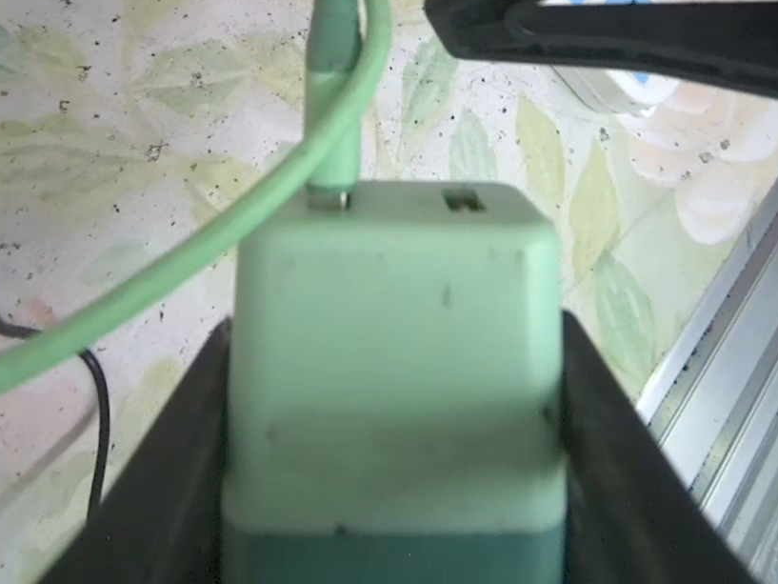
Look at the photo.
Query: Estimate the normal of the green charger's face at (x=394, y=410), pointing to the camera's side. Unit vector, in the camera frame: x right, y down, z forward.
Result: [0.02, 0.31, -0.95]
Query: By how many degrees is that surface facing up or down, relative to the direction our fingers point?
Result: up by 32°
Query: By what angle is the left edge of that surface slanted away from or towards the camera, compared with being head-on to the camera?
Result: towards the camera by 2°
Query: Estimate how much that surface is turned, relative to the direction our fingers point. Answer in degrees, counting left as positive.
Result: -1
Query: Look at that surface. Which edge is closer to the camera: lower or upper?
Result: the upper edge
